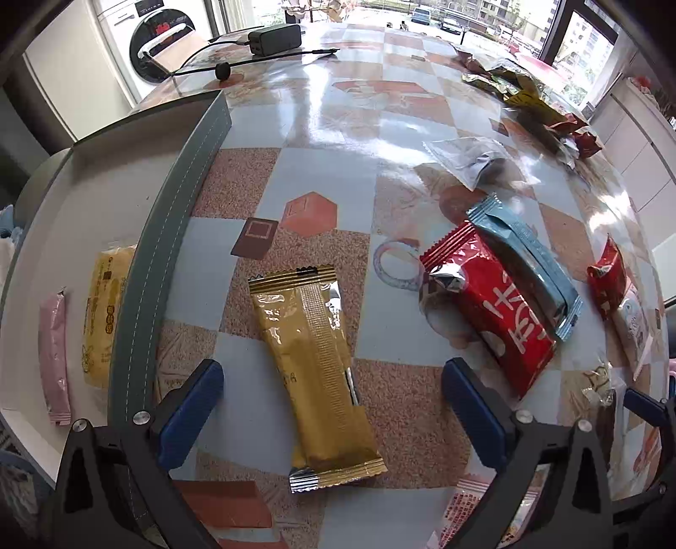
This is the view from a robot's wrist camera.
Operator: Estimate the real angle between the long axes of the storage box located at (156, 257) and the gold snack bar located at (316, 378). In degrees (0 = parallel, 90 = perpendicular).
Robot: 18 degrees
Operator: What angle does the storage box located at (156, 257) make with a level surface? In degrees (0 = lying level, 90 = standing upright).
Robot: 0 degrees
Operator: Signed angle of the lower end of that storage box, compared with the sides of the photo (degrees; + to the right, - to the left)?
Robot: -16
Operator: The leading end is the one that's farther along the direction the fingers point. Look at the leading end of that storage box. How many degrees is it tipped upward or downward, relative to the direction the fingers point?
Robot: 55 degrees up
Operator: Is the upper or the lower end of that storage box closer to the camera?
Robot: Lower
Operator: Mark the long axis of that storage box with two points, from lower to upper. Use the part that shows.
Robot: (134, 430) and (229, 98)
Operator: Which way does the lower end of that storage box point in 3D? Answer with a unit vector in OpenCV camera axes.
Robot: (-0.02, 0.92, -0.39)
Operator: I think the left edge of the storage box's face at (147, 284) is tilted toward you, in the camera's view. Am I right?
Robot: Yes
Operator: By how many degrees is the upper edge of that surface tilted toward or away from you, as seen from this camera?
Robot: 3 degrees toward
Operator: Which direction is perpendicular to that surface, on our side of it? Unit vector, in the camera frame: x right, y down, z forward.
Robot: (1.00, 0.04, 0.05)
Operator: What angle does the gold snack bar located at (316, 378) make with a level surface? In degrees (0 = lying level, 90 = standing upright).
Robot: 2 degrees
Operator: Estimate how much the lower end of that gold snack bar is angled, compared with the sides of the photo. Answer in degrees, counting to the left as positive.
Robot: -16
